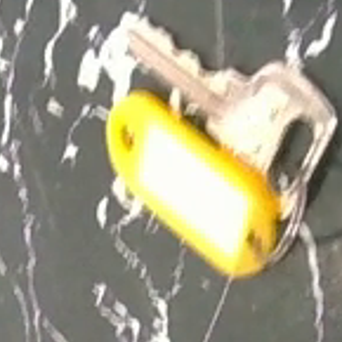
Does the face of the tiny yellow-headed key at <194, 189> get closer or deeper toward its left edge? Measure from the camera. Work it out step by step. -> Normal (right, down, forward): (-0.74, 0.23, -0.63)
Result: deeper
